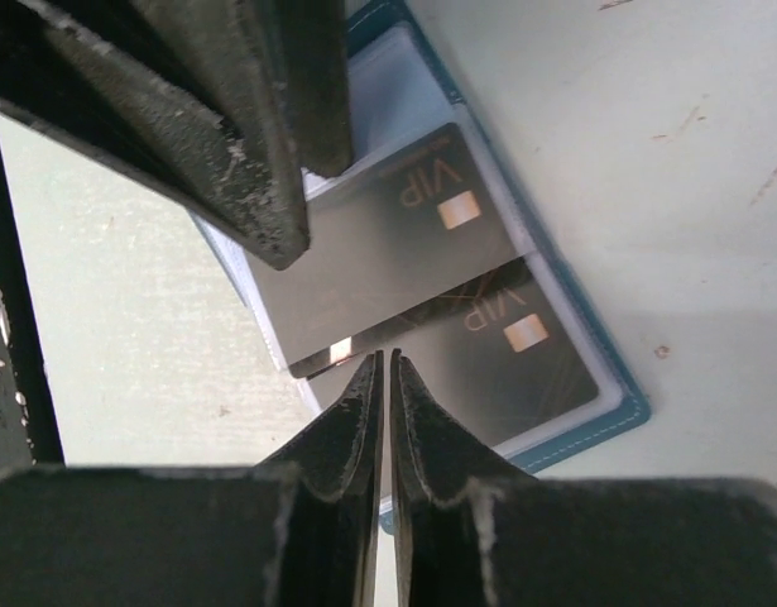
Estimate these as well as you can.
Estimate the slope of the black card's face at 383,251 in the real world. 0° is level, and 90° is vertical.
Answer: 2 degrees
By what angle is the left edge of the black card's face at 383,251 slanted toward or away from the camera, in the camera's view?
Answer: 16 degrees away from the camera
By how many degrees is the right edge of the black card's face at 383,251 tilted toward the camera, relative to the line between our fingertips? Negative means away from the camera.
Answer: 15
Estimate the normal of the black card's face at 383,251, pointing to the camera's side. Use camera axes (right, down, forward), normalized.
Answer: x=-0.26, y=0.16, z=-0.95
